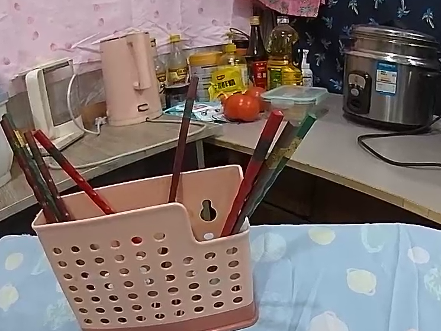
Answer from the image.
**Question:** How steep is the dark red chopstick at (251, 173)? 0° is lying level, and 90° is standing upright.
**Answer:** 63 deg.

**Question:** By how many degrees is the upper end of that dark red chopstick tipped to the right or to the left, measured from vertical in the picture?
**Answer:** Right by 24 deg.

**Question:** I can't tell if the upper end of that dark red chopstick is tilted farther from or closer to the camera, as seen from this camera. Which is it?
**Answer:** Closer.

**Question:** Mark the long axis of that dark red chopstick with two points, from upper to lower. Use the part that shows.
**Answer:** (279, 110) and (223, 237)

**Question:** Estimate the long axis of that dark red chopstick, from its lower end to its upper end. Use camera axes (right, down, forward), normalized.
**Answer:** x=0.26, y=-0.76, z=-0.59

